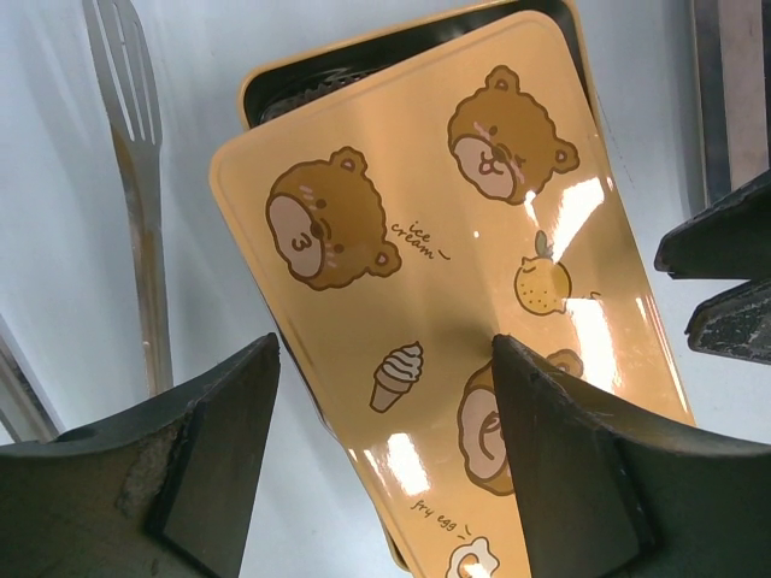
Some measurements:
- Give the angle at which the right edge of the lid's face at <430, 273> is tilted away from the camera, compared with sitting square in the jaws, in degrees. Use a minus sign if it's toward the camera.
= 9
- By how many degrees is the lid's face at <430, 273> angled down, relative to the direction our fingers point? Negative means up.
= -41
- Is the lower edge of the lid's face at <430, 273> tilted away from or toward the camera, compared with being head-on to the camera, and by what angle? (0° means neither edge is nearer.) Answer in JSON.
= {"direction": "away", "degrees": 7}
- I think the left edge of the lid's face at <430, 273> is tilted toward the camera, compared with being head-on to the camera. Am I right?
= Yes
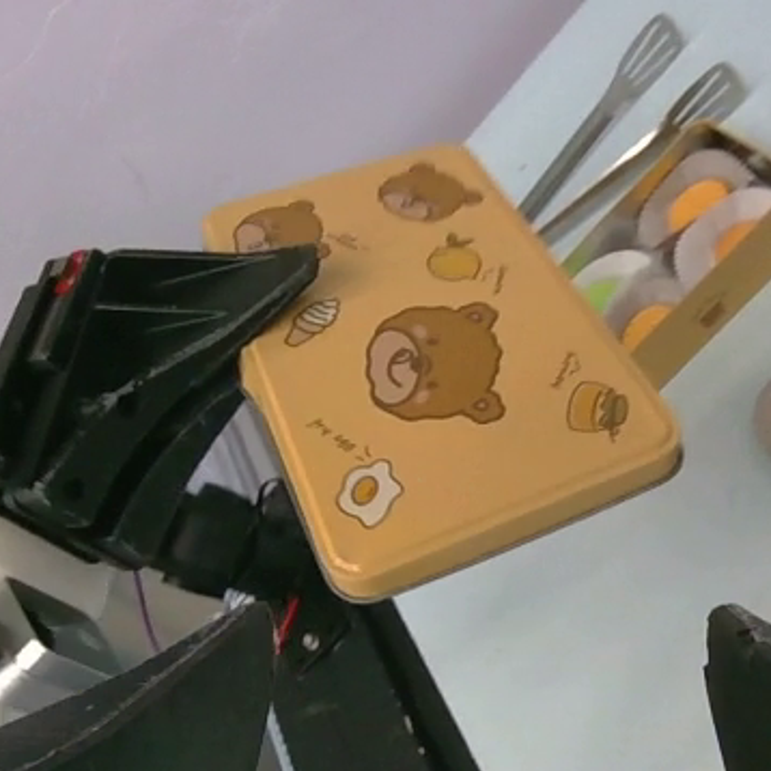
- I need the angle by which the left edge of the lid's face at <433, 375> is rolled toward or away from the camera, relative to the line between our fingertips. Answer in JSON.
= {"direction": "away", "degrees": 3}
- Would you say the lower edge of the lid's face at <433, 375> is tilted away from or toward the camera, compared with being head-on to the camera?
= Toward
